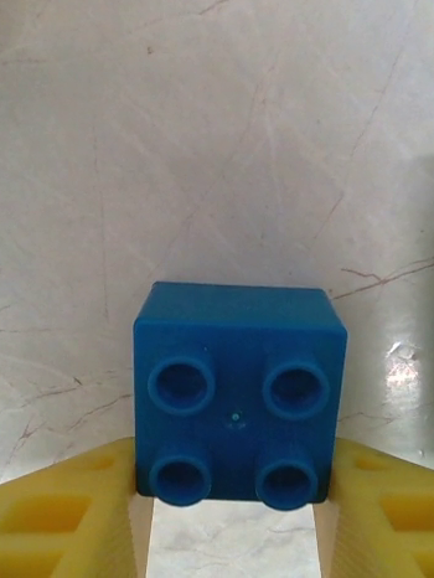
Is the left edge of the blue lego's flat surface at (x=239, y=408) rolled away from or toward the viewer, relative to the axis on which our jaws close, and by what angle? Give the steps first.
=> Normal (right, down, forward): (-0.01, 0.24, -0.97)
Line between the fingertips: (1.00, -0.01, -0.03)
Result: 1° toward
